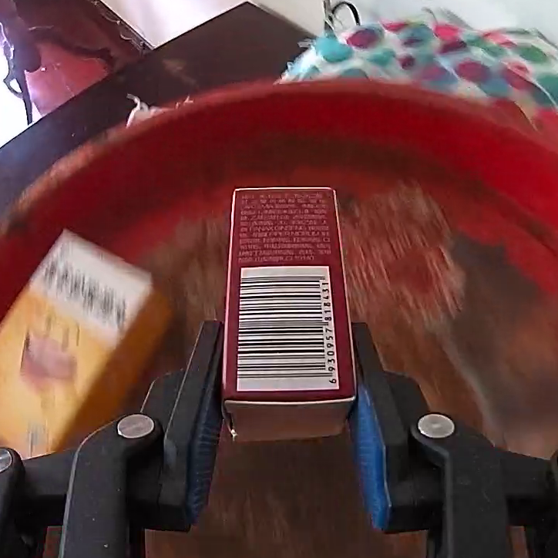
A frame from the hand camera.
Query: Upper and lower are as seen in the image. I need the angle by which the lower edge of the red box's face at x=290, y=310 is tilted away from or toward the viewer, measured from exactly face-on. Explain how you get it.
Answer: Normal (right, down, forward): [-0.01, -0.54, -0.84]
Result: 29 deg toward
